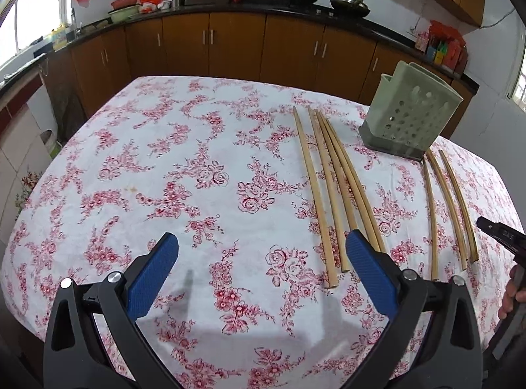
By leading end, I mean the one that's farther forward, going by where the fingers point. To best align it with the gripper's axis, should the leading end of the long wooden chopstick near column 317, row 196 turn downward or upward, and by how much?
Turn it 33° down
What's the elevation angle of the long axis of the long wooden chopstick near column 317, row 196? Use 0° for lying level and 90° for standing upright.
1°
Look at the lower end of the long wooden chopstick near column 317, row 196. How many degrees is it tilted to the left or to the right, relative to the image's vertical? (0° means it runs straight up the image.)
12° right
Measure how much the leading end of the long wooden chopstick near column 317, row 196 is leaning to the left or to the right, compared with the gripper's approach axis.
1° left
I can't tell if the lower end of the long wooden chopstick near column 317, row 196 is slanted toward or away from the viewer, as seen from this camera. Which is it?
Toward
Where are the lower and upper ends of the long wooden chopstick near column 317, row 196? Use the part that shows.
column 333, row 287 and column 293, row 107
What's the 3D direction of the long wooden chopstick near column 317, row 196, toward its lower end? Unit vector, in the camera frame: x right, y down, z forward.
(0.03, 0.81, -0.59)
